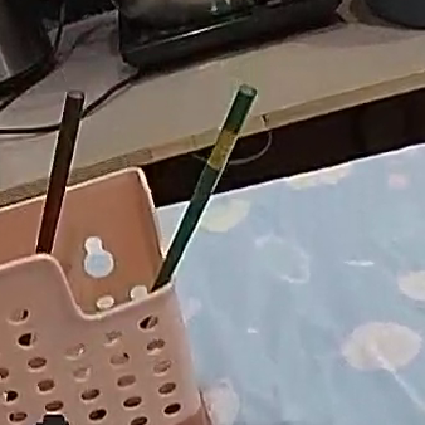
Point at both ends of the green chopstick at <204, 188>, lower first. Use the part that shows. <156, 291> and <250, 85>
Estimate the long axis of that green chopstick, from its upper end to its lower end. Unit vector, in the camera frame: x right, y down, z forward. x=-0.35, y=0.71, z=0.61
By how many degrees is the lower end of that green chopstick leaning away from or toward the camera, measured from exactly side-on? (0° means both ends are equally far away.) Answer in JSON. {"direction": "away", "degrees": 37}
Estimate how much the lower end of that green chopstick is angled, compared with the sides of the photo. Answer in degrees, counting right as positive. -25
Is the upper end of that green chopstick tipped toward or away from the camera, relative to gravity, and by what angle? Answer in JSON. {"direction": "toward", "degrees": 18}
